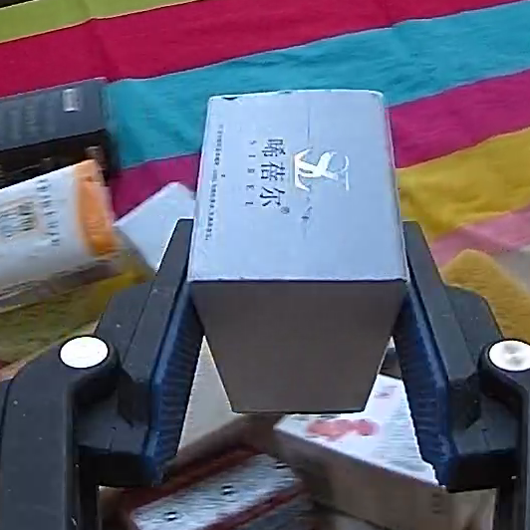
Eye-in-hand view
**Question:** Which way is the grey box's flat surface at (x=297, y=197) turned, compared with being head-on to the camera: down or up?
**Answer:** Up

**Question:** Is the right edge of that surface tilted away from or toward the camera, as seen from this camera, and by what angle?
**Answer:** Toward the camera by 3 degrees

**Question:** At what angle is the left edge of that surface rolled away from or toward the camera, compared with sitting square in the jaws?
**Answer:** Away from the camera by 4 degrees

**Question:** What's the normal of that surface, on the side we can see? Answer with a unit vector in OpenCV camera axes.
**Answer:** x=-0.09, y=-0.47, z=-0.88

